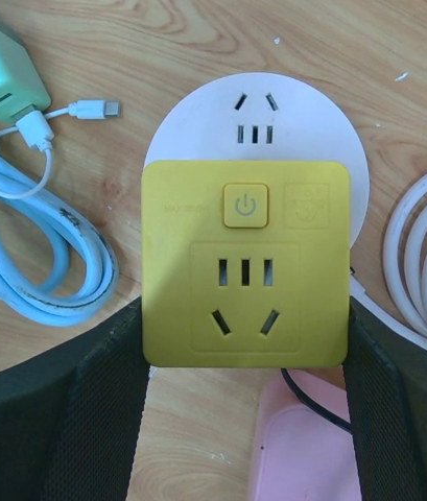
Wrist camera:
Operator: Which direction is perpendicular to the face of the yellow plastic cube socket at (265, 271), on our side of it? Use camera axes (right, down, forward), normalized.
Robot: [-0.13, 0.06, -0.99]
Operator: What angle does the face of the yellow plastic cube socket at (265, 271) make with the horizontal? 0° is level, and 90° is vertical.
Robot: 4 deg.
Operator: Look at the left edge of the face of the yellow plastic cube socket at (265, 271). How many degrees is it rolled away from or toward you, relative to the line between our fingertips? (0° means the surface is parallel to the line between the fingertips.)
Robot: 0 deg.
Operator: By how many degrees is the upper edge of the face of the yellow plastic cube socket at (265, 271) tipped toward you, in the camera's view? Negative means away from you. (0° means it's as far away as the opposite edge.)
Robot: 6
